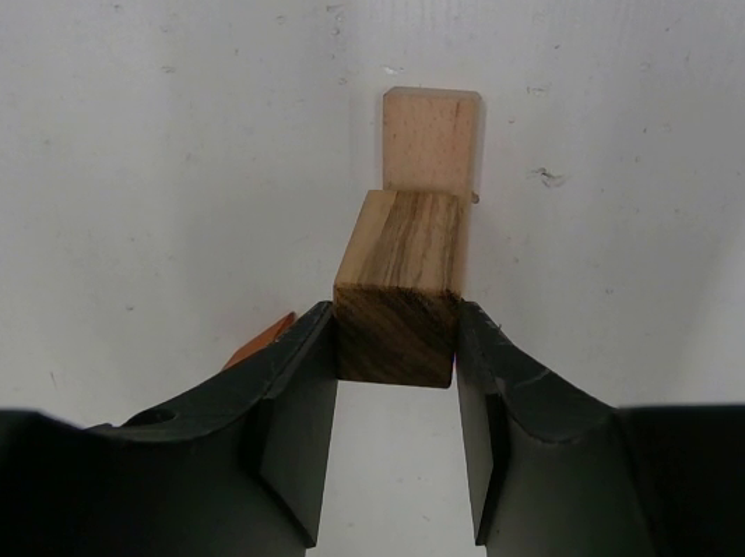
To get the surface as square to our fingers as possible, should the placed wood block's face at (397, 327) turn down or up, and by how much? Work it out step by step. Normal (right, down, forward): x=-0.20, y=0.50, z=-0.84
Fingers: x=0.05, y=-0.80, z=0.59
Result: turn it down by 23°
